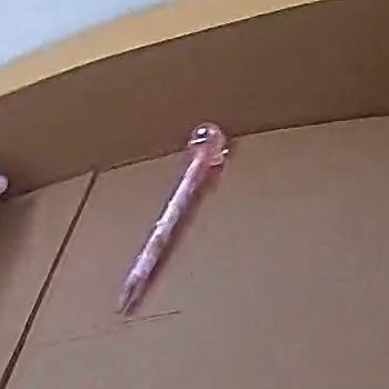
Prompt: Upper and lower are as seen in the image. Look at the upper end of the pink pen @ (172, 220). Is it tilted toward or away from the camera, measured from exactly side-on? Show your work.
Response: Ends: upper (224, 128); lower (121, 314)
Axis, lower to upper (right, down, forward): (0.32, -0.61, 0.72)
Result: Away from the camera

